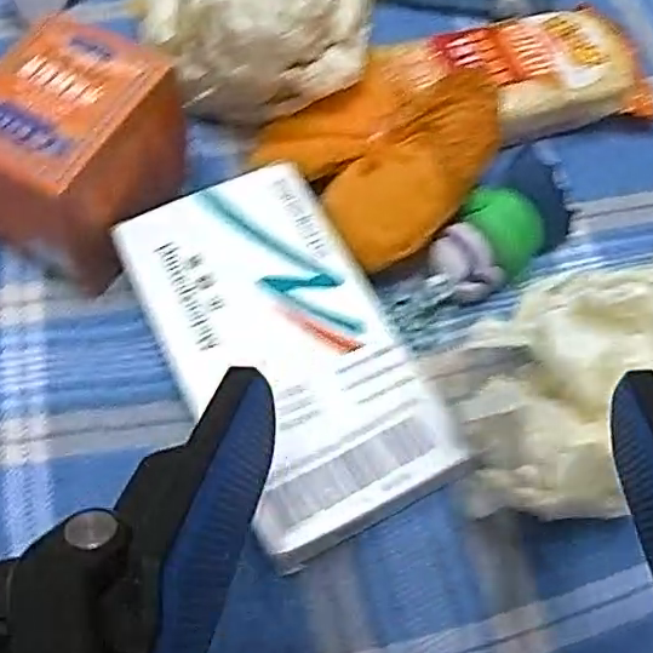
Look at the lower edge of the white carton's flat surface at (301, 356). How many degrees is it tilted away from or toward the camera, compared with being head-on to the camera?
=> 24° toward.
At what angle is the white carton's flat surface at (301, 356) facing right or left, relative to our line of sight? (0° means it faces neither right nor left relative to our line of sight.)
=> 0°.
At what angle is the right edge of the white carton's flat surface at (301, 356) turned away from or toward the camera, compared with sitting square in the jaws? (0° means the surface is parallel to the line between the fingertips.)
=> 9° away.
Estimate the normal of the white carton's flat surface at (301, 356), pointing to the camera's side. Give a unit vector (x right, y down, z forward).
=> (0.03, -0.44, -0.90)
